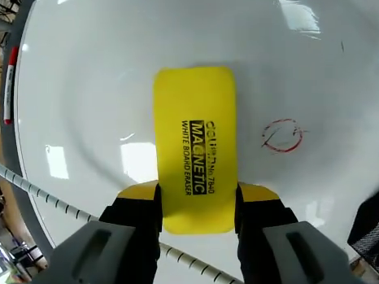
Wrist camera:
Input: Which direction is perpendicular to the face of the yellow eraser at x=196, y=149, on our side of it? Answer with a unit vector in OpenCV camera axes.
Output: (-0.03, 0.11, -0.99)
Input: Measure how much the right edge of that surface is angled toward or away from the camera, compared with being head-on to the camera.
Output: 0 deg
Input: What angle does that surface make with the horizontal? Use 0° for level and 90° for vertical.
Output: 6 deg
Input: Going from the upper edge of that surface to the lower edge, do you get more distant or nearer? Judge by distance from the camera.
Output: More distant
